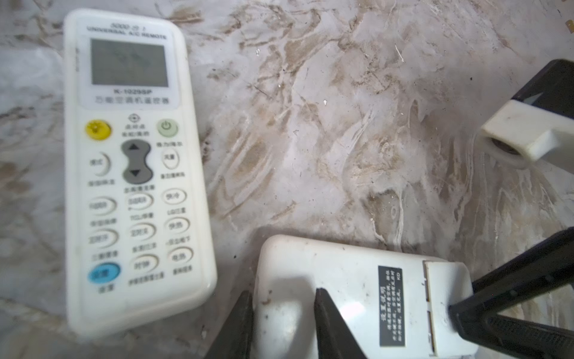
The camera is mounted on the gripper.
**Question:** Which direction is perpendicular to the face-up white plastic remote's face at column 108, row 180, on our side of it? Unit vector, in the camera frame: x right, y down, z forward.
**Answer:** (0.34, -0.28, -0.90)

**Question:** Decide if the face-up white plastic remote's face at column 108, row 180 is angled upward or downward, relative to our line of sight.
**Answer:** Up

